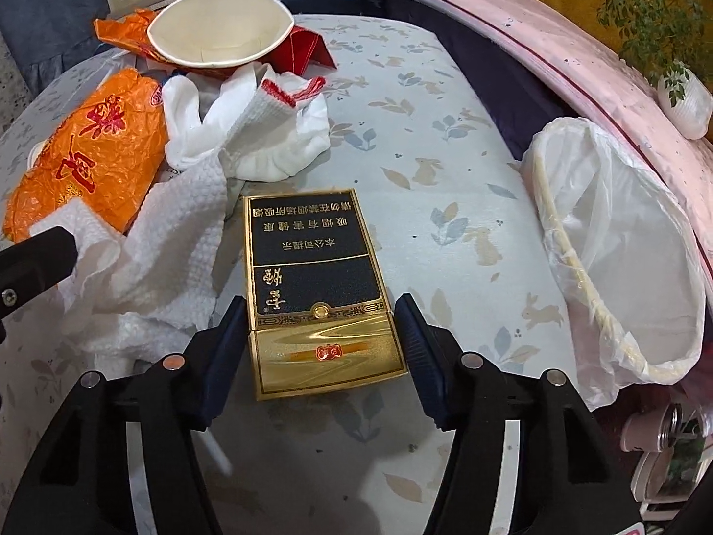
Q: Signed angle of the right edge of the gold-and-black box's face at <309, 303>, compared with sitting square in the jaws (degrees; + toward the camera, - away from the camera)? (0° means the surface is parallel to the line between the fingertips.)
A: -3
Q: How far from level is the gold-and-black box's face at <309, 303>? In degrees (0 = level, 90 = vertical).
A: 5°
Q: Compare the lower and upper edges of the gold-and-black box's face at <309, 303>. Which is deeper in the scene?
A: Upper
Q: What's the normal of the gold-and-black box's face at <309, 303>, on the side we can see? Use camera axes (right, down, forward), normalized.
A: x=0.15, y=-0.46, z=-0.88
